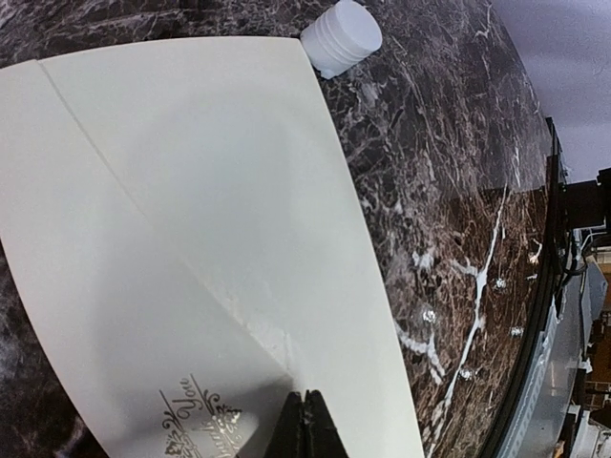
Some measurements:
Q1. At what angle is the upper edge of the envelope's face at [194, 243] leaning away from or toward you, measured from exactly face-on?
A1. Away from me by 3°

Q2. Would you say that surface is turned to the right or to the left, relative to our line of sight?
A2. To the right

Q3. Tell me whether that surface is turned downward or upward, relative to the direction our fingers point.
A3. Upward

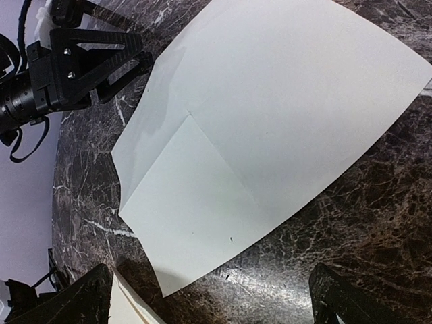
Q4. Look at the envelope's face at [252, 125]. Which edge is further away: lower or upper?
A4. The upper edge

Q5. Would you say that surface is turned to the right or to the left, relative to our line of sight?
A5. To the left

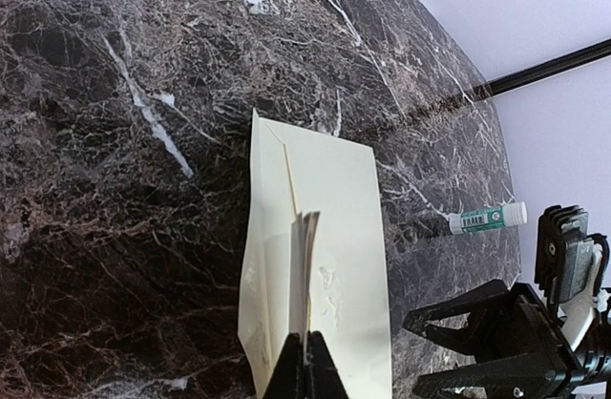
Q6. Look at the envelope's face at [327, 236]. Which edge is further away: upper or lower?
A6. The upper edge

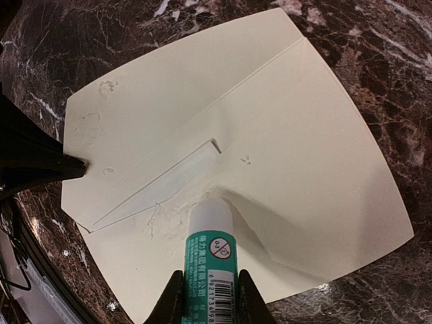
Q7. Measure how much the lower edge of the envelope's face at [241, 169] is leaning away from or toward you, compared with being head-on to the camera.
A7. Away from me by 9°

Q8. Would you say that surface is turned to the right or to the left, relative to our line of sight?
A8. To the left

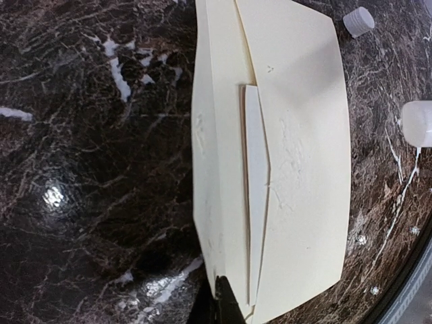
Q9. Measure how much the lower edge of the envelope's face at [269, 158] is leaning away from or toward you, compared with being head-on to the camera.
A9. Toward me by 2°

